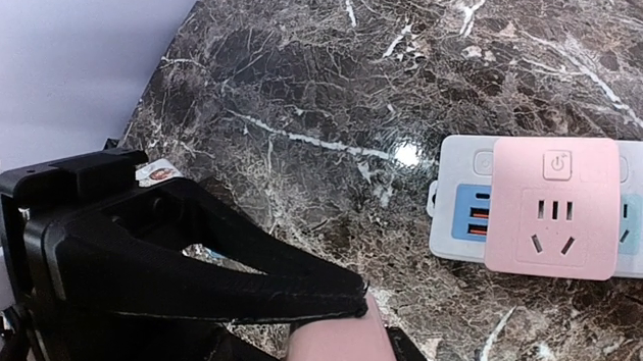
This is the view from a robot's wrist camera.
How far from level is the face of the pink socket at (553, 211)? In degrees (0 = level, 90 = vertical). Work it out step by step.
Normal (right, down, forward): [-0.55, -0.19, -0.81]
Up: [-0.53, -0.23, -0.81]
Result: 2 deg.
